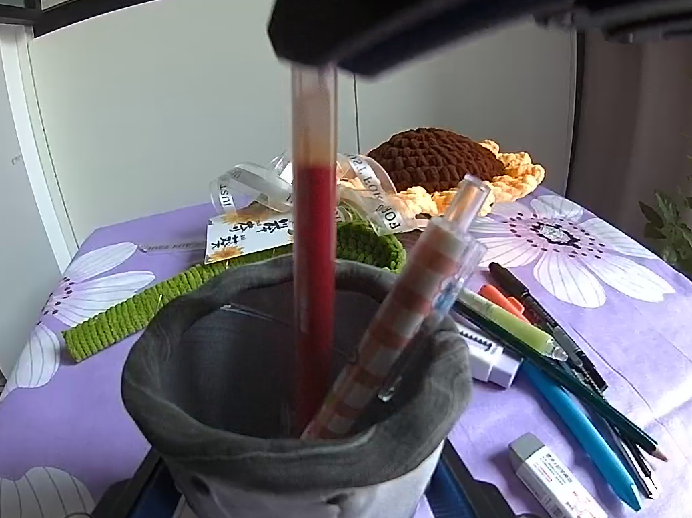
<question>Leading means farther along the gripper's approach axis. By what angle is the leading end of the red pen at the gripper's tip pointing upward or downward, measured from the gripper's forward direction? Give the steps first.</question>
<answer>Ends: lower x=312, y=435; upper x=317, y=65
Axis, upper to lower (right, down, forward): [-0.04, 0.95, 0.32]
Fingers: [-0.10, -0.08, 0.99]
Result: 75° down</answer>
